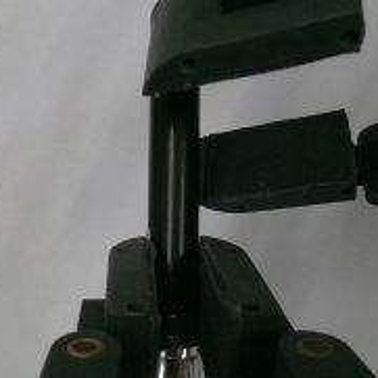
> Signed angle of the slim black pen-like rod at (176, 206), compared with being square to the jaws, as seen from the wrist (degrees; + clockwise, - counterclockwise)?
0
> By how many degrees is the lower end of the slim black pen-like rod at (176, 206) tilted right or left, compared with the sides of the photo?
1° left
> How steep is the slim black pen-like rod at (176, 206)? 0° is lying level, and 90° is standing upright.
11°
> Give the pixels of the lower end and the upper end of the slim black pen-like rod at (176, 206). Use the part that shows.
(173, 316) and (178, 91)
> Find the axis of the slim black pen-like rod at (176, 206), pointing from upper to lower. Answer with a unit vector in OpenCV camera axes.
[-0.01, 1.00, -0.03]
